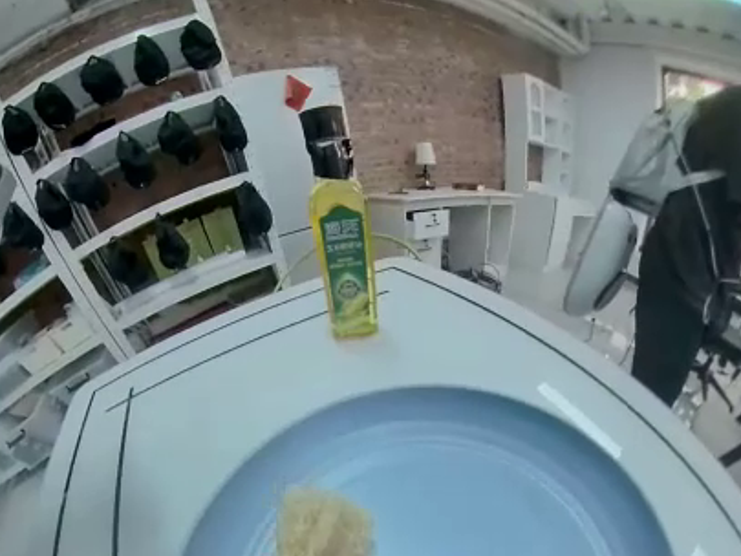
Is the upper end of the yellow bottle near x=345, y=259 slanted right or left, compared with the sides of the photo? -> left
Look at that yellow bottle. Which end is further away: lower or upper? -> lower
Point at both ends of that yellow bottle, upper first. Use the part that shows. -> x=331, y=176 and x=356, y=336
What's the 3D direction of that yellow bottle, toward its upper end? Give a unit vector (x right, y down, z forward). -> [-0.09, -0.94, -0.34]
